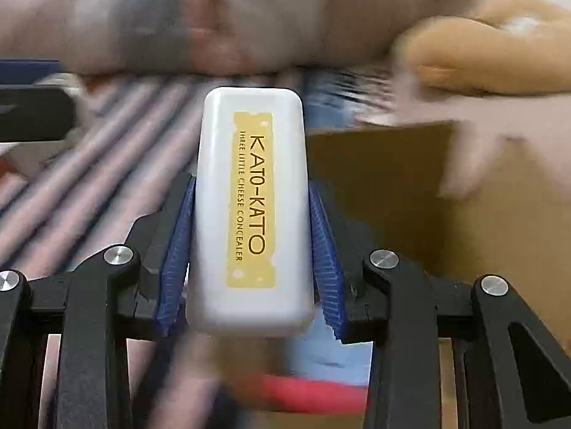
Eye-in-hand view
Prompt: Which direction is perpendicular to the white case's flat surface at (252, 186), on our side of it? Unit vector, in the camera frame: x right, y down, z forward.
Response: (0.08, -0.34, -0.94)

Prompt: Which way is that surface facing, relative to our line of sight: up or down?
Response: Up

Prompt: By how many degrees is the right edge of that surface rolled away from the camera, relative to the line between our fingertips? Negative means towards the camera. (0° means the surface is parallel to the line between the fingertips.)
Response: -1

